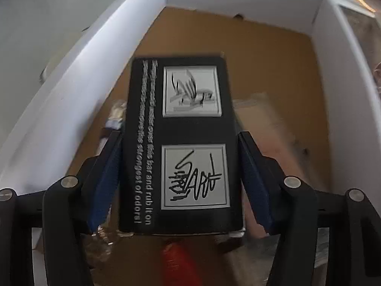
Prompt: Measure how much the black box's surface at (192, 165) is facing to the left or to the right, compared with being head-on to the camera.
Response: Left by 1°

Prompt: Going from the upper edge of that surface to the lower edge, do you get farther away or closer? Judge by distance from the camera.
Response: Closer

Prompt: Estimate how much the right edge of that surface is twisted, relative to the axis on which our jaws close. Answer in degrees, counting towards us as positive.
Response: 5

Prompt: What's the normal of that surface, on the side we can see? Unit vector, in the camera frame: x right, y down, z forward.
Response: [-0.03, -0.28, -0.96]

